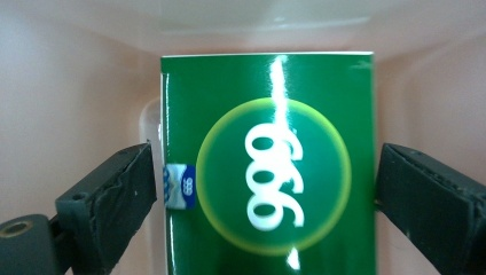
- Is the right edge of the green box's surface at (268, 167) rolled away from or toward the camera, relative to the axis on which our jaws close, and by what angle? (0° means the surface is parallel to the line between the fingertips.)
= 2° toward the camera.
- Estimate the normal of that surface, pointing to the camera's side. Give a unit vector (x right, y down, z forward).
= [-0.03, -0.02, -1.00]
